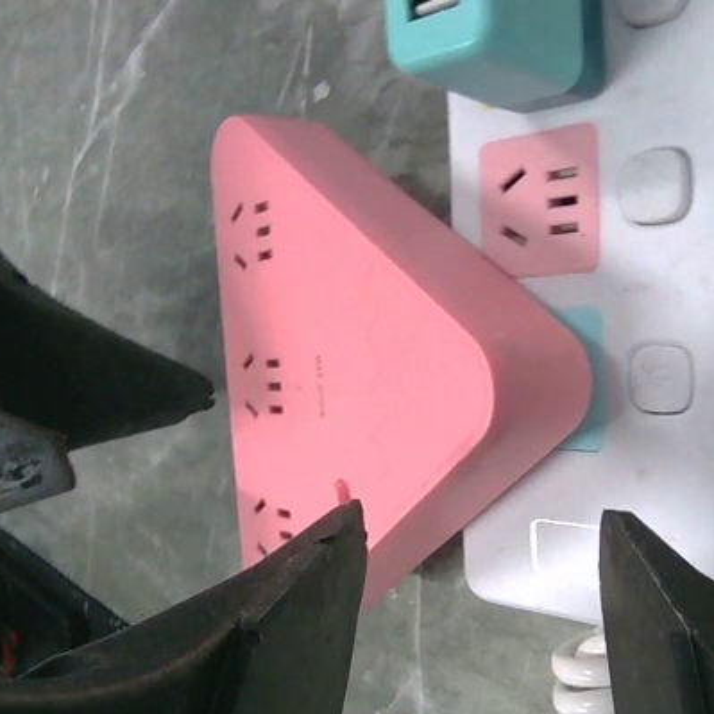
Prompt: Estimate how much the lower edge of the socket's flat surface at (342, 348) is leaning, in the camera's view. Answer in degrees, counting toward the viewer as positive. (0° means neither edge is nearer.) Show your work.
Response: Normal (right, down, forward): x=-0.81, y=0.03, z=-0.59
Result: -2

